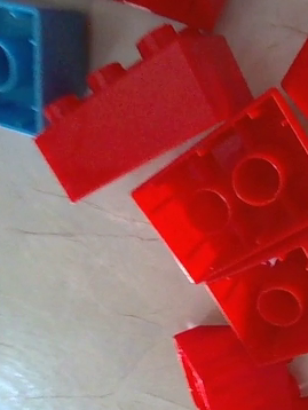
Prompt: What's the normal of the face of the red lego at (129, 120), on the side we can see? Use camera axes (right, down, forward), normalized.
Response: x=-0.42, y=0.32, z=-0.85

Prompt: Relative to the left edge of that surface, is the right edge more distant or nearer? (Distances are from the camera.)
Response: nearer

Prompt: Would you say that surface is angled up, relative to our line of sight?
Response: no

